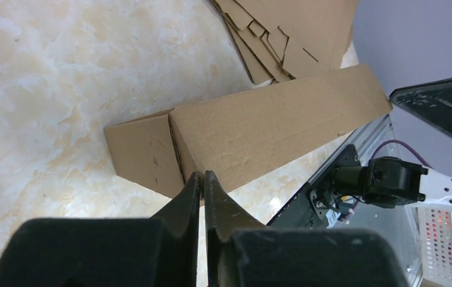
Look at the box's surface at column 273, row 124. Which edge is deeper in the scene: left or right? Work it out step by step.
Normal (right, down, forward): x=0.52, y=-0.28, z=-0.81
Result: right
